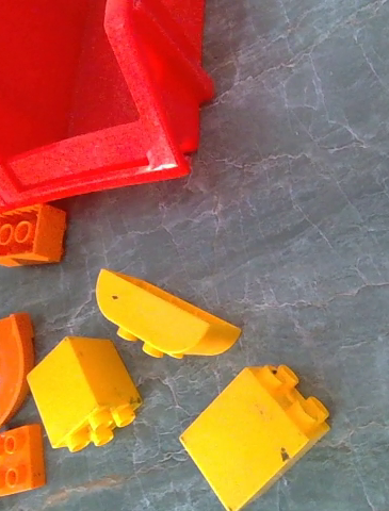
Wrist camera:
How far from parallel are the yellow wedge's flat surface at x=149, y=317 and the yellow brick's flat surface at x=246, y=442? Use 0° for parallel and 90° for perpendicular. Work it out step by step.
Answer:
Normal (right, down, forward): (-0.50, -0.24, -0.83)
Other normal: (-0.50, -0.23, -0.83)
Result: 1 degree.
